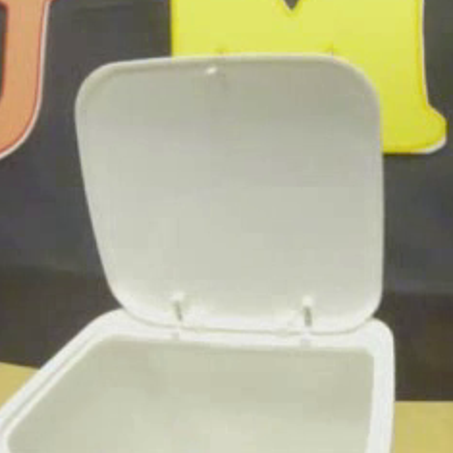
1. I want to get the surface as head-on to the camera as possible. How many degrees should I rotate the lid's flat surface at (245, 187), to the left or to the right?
turn it right by 13°
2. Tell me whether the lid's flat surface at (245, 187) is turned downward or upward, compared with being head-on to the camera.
down
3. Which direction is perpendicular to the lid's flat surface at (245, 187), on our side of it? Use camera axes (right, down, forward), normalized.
[-0.24, 0.36, -0.90]
